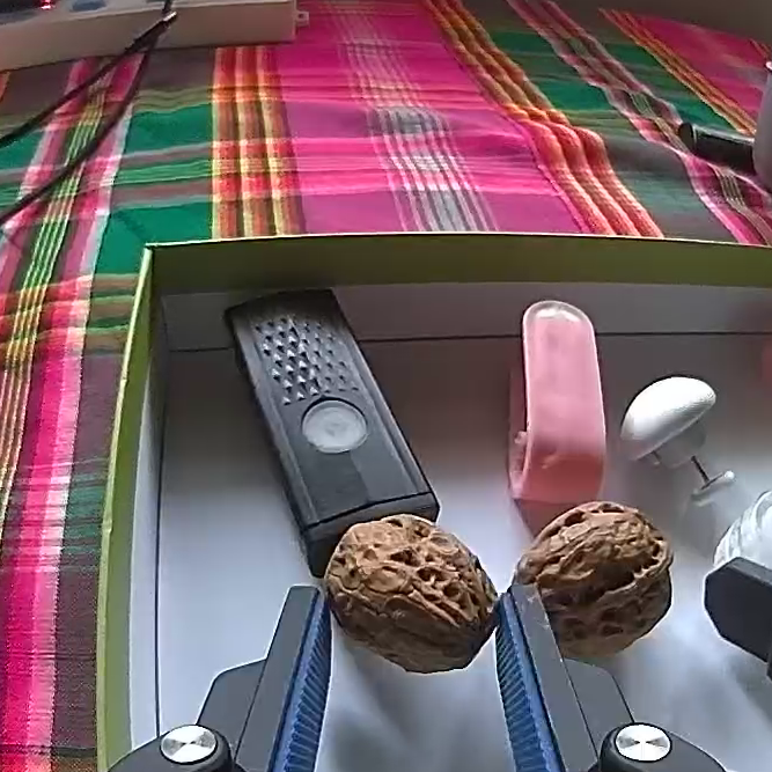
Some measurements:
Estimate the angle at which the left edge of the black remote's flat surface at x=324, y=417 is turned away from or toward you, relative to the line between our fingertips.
6 degrees toward

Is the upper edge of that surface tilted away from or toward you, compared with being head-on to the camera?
Away

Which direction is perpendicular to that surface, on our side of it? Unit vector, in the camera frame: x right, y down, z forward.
[0.08, -0.68, -0.73]

